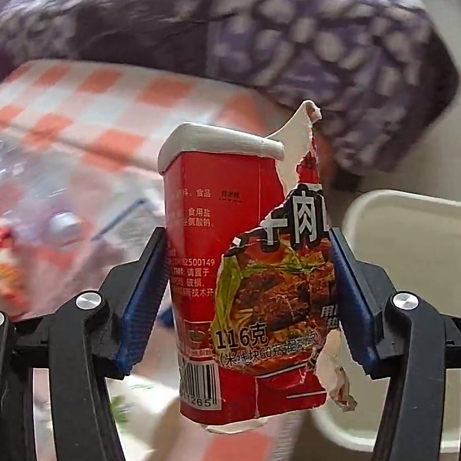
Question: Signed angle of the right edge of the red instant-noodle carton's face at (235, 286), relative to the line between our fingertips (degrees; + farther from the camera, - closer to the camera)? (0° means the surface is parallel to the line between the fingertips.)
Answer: 8

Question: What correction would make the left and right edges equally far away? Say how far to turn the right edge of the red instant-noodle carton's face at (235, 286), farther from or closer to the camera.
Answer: turn it 6 degrees closer to the camera

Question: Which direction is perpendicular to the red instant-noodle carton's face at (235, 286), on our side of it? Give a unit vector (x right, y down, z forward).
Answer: (0.09, -0.05, -1.00)

